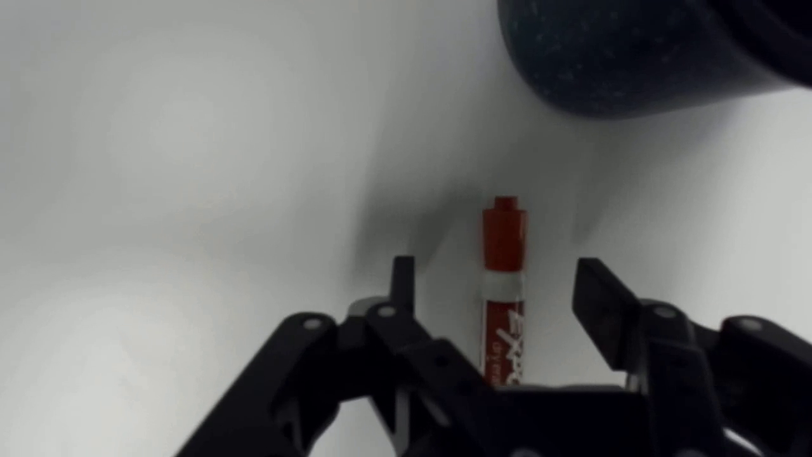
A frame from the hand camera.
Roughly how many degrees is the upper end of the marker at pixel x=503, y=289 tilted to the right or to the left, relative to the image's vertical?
1 deg right.

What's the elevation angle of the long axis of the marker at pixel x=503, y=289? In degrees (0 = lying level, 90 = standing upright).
4 deg.

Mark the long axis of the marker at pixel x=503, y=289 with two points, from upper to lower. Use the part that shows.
x=505, y=196 and x=502, y=386

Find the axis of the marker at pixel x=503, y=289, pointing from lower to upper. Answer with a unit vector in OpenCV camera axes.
(0.01, -1.00, -0.02)

